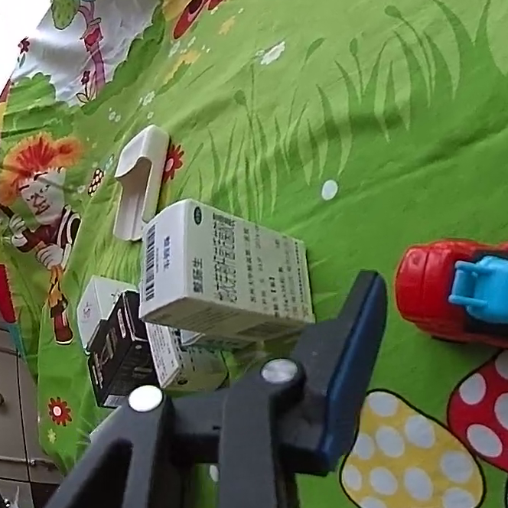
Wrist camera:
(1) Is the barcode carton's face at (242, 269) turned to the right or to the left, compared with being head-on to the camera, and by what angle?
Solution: Right by 40°.
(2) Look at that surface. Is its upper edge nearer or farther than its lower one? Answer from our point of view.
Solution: Farther.
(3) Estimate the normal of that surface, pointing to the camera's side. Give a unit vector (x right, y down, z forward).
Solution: (0.63, -0.32, -0.70)
